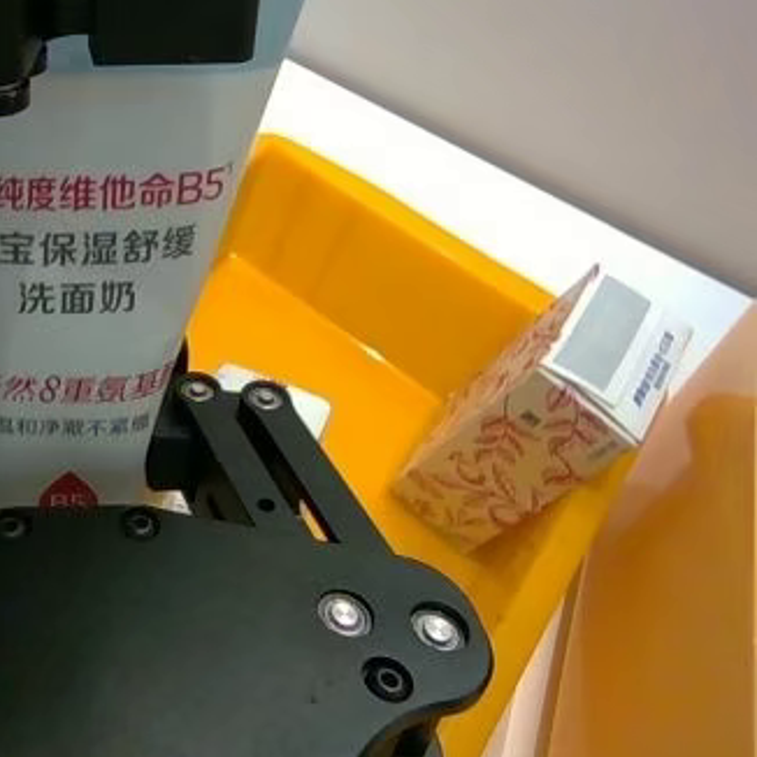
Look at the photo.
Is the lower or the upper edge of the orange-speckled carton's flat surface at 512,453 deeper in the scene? the lower edge
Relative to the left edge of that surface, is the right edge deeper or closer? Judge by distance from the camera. closer
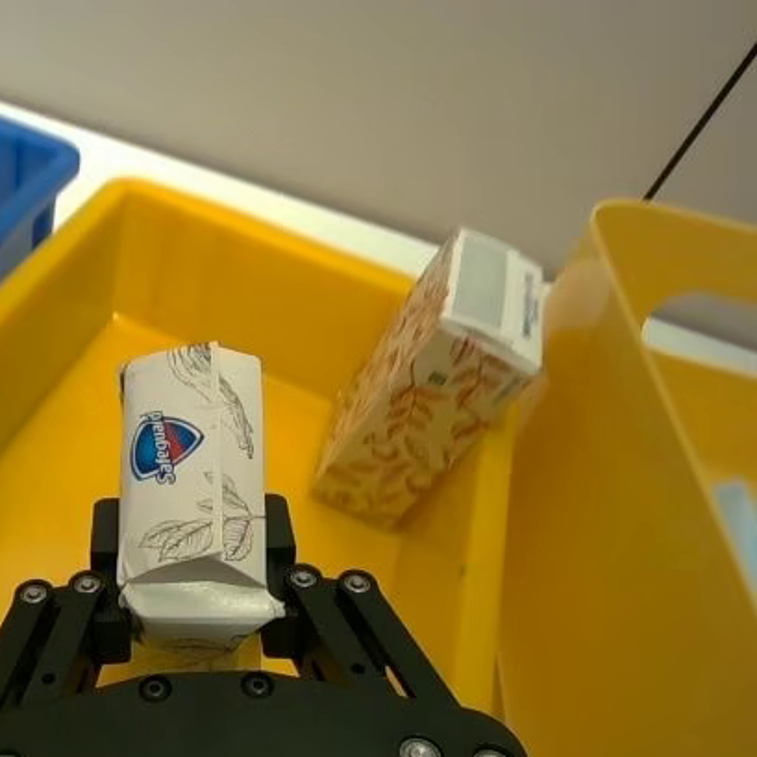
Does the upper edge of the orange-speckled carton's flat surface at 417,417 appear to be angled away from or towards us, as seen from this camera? towards us
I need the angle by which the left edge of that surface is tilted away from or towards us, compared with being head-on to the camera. 13 degrees away from us
